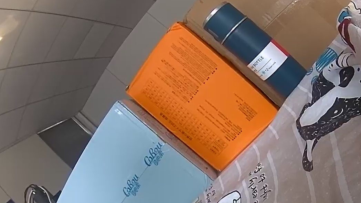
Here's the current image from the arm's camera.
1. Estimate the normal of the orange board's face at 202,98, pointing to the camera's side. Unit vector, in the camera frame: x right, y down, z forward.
(-0.34, 0.27, -0.90)
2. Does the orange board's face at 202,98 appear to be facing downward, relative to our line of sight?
Yes.
